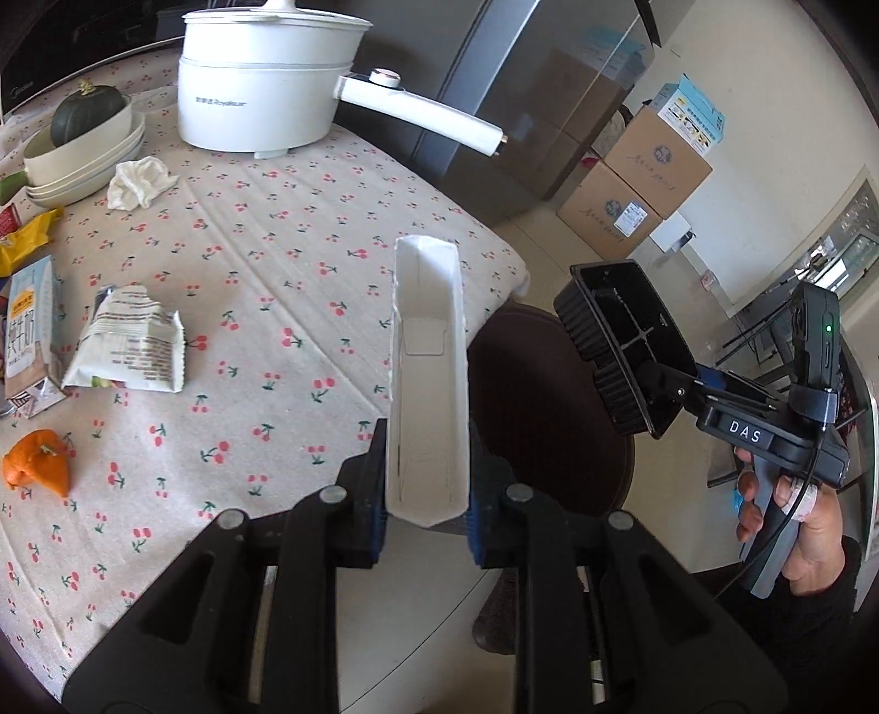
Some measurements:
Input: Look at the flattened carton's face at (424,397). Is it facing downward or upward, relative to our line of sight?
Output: upward
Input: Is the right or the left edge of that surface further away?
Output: the right edge
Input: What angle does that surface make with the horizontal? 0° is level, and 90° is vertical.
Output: 17°
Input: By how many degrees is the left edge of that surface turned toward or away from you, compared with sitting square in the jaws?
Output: toward me by 8°
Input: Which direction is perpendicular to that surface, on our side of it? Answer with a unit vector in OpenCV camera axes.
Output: [0.19, -0.32, -0.93]
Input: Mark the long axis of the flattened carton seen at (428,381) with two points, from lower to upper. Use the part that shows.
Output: (430,527) and (425,235)
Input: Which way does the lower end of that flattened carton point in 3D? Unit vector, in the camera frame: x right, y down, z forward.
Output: [0.03, 0.95, -0.32]
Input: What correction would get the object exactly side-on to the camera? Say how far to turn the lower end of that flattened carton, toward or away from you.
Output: turn it away from me by 18°
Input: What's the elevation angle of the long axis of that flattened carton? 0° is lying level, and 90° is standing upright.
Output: 12°
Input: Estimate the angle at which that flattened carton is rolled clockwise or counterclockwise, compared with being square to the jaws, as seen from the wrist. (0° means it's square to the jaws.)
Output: counterclockwise by 1°
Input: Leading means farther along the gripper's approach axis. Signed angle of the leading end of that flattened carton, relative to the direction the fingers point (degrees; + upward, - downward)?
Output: 54
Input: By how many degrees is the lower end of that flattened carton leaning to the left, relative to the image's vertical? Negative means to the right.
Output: -1
